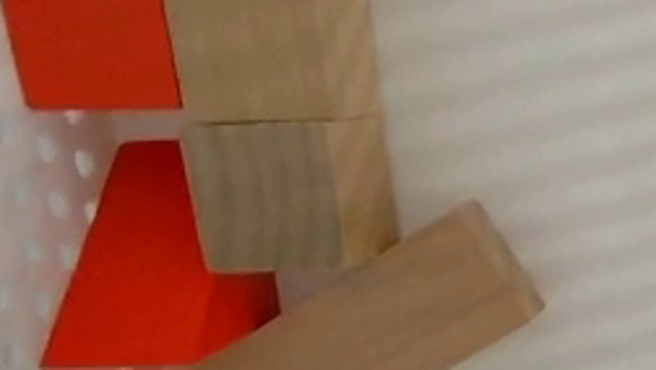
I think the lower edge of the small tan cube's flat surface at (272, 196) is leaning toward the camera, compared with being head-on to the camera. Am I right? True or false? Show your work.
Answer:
Normal (right, down, forward): [-0.41, 0.16, -0.90]
Result: False.
